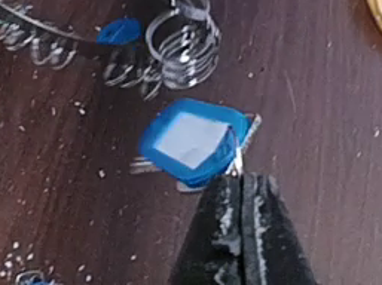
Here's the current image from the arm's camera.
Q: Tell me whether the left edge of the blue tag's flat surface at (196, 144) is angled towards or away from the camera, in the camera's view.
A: away from the camera
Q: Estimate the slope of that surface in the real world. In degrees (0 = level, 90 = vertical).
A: 59°
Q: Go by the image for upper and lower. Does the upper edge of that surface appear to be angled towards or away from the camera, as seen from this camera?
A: away from the camera
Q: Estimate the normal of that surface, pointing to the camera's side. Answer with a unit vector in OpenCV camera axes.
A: x=-0.21, y=-0.59, z=-0.78
